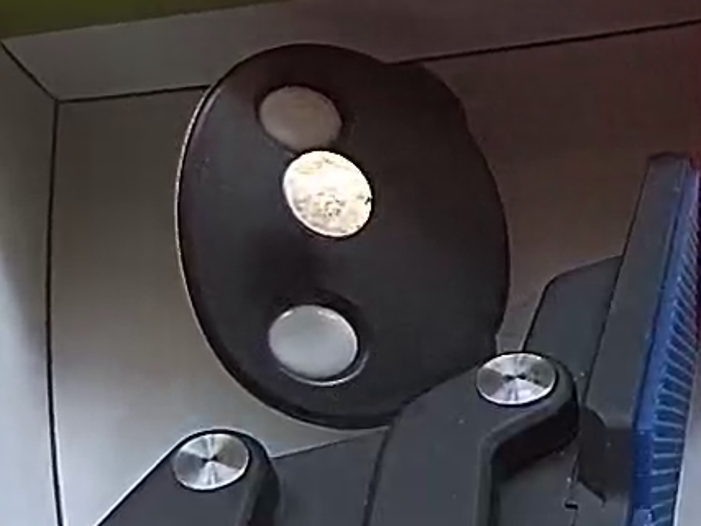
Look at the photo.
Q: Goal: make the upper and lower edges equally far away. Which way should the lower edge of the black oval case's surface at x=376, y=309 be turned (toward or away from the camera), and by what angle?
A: turn it 2° toward the camera
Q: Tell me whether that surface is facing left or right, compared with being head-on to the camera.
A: right
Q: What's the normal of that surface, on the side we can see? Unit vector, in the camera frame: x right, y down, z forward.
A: x=0.20, y=-0.01, z=-0.98
